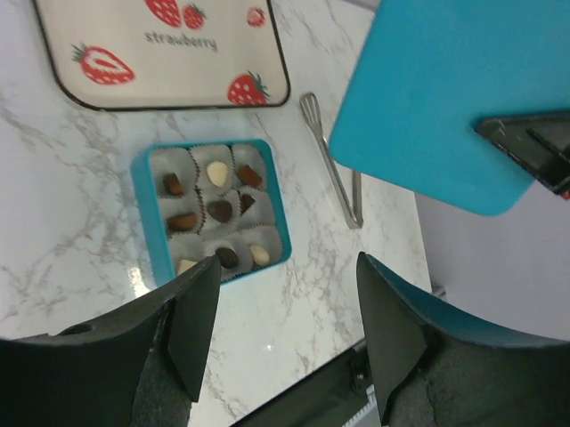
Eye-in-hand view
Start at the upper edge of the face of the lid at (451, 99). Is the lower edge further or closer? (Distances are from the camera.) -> Further.
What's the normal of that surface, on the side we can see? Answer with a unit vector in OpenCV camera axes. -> [-0.15, 0.50, -0.85]
